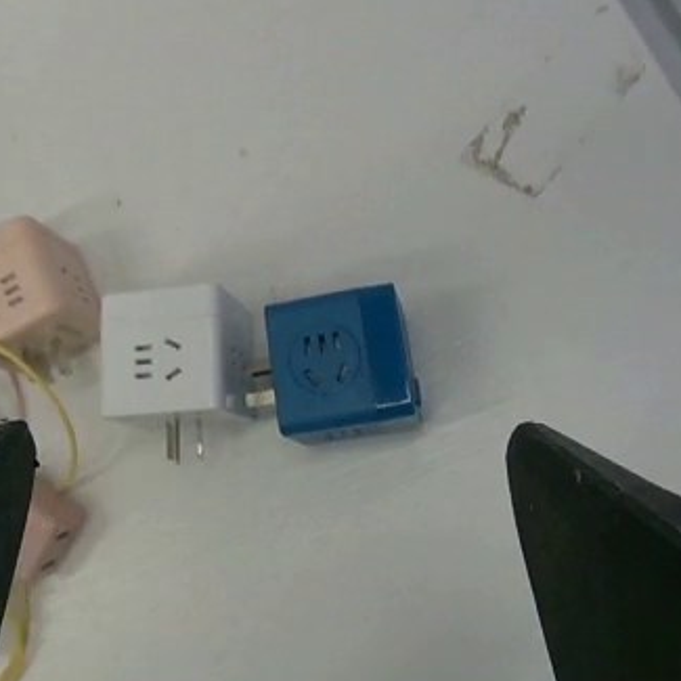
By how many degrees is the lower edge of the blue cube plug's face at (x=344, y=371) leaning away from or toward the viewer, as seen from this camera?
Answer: Toward the viewer by 6°.
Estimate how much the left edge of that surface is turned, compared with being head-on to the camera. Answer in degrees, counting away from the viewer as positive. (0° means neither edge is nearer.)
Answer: 8
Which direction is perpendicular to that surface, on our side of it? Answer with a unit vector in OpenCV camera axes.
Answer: [-0.14, -0.14, -0.98]
